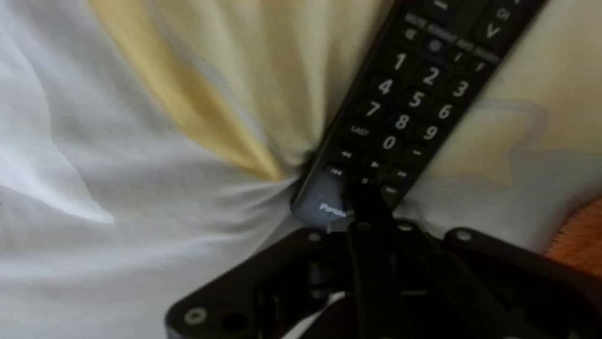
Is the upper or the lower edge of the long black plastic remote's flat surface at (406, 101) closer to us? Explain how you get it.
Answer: Normal (right, down, forward): (0.00, 0.35, -0.94)
Result: Upper.
